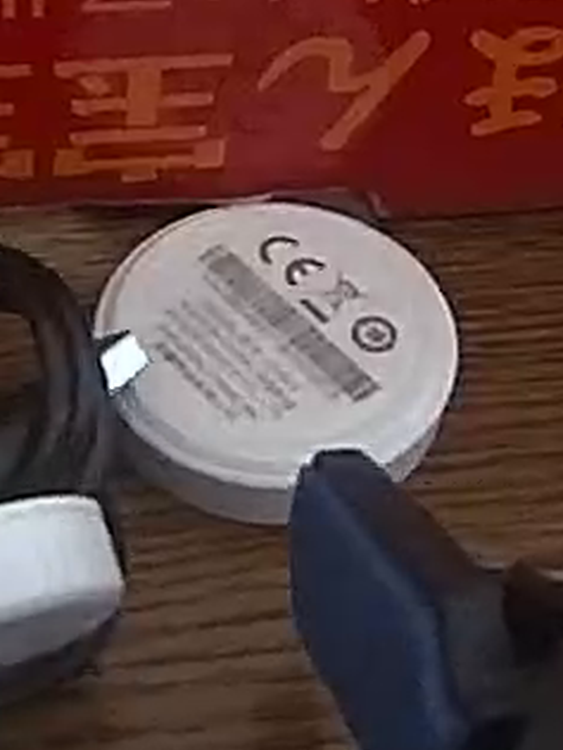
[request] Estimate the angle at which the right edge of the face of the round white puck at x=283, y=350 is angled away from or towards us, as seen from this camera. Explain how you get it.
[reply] Normal (right, down, forward): x=0.08, y=-0.63, z=-0.78
Result: 6 degrees away from us
